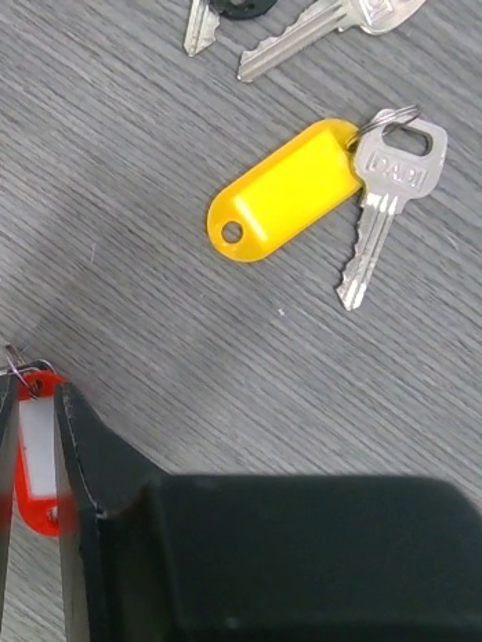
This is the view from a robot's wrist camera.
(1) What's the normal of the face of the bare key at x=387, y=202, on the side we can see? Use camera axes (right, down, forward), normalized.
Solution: [0.37, 0.16, -0.91]
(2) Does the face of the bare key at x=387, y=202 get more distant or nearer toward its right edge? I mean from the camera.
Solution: More distant
